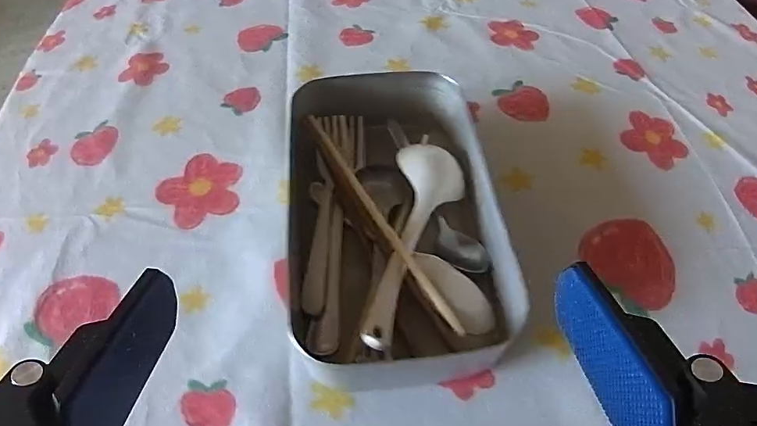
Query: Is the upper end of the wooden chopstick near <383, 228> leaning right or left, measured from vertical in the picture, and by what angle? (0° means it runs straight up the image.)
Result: Left by 36 degrees.
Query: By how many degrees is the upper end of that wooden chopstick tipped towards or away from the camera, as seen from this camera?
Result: Away by 26 degrees.
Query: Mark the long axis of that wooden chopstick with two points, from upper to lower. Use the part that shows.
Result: <304, 118> and <464, 336>
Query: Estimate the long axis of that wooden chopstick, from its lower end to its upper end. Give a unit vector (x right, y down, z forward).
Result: x=-0.53, y=-0.72, z=0.44
